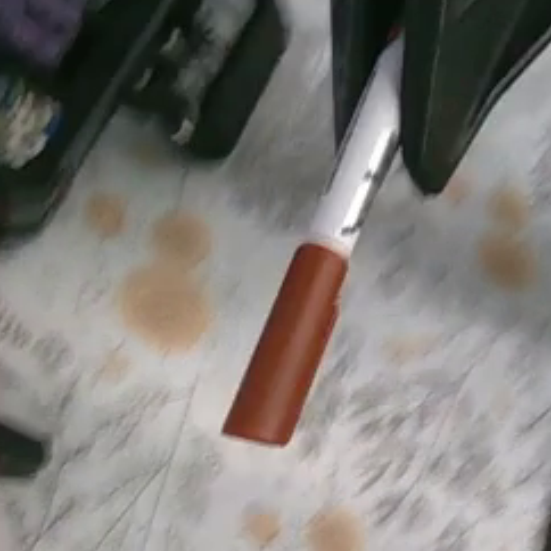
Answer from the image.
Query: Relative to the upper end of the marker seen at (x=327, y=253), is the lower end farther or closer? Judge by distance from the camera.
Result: Closer.
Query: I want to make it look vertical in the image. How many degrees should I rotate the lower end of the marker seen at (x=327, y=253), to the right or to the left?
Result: Turn it right by 21°.
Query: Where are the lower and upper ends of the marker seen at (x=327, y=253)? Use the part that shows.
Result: (x=254, y=445) and (x=405, y=45)
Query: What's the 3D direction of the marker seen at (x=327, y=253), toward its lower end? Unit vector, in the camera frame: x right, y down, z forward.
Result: (-0.34, 0.85, -0.40)
